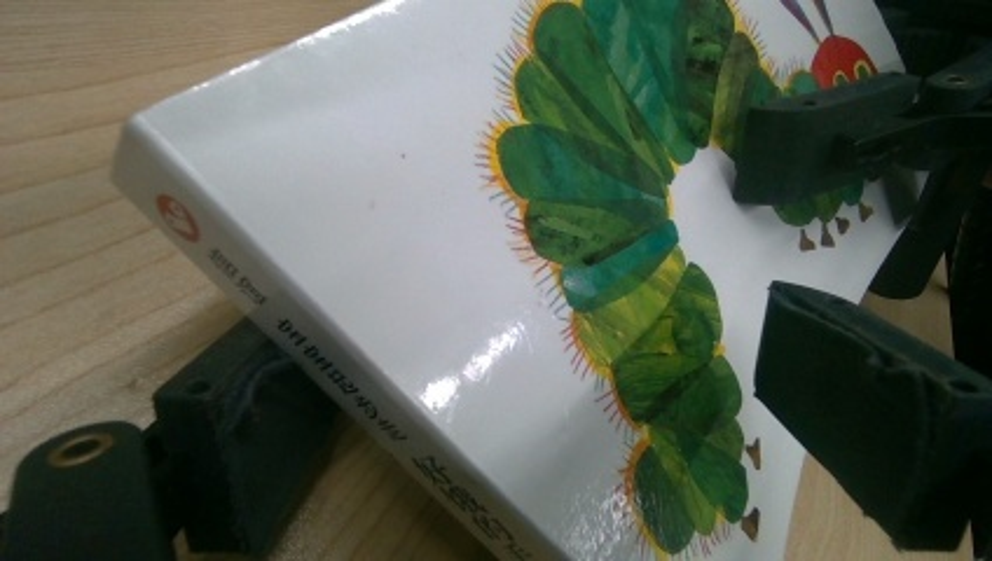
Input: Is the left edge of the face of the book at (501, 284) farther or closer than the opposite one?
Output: Closer
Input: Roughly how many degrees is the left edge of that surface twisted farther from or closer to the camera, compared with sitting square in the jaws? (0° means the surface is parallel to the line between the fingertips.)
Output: 31° closer
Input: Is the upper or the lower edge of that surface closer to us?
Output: Lower
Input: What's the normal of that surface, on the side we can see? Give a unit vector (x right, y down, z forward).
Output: [0.51, -0.16, -0.85]
